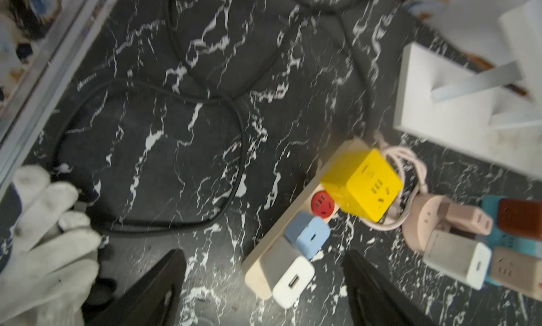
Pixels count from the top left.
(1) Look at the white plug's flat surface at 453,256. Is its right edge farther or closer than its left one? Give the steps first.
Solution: Normal (right, down, forward): [-0.86, -0.47, -0.19]
Result: Closer
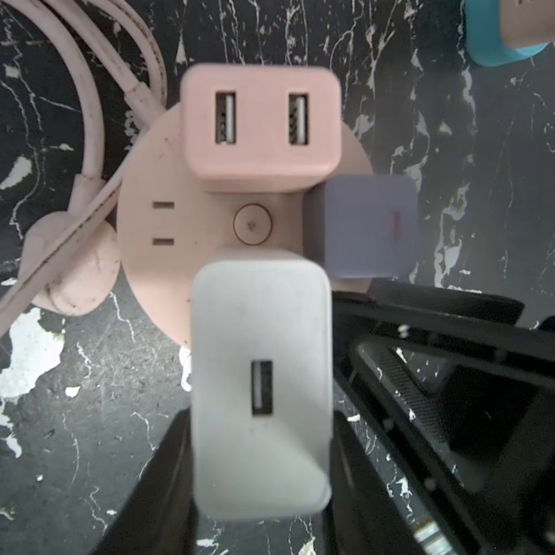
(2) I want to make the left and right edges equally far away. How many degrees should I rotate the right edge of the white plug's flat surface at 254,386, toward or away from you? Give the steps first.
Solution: Normal (right, down, forward): [0.10, 0.11, -0.99]
Result: Turn it toward me by 2°
